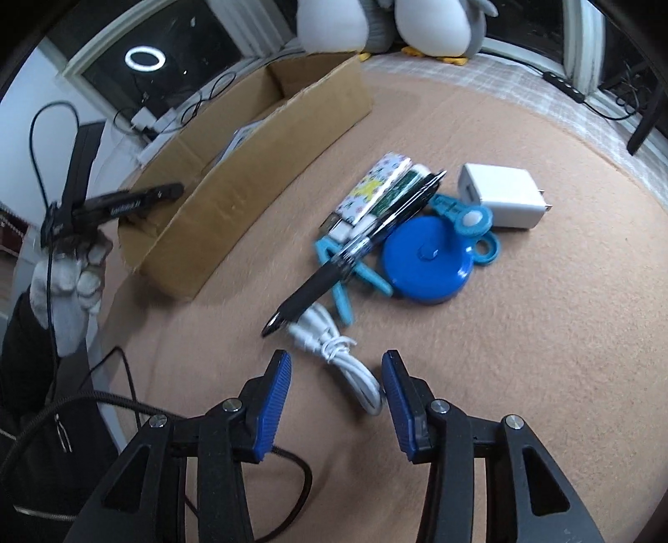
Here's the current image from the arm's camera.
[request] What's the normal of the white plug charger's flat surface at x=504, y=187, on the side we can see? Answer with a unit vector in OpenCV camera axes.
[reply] (-0.17, -0.43, -0.89)
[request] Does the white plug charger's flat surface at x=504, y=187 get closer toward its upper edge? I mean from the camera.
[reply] nope
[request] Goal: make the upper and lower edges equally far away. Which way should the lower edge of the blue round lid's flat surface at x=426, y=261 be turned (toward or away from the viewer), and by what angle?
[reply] turn it 26 degrees away from the viewer
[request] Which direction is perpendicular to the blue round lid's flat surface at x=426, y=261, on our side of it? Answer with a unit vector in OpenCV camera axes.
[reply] (-0.32, -0.41, -0.85)
